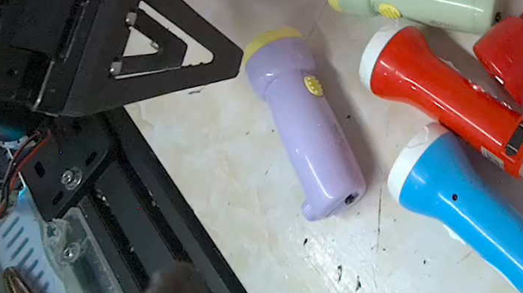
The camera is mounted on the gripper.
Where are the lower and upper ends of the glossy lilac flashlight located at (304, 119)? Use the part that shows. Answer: (345, 207) and (264, 33)
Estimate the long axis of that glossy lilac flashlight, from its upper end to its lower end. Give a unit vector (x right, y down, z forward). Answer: [0.39, 0.84, -0.38]
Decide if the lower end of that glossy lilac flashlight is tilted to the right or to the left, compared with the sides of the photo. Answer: To the right.
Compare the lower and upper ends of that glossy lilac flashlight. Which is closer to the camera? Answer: The lower end.
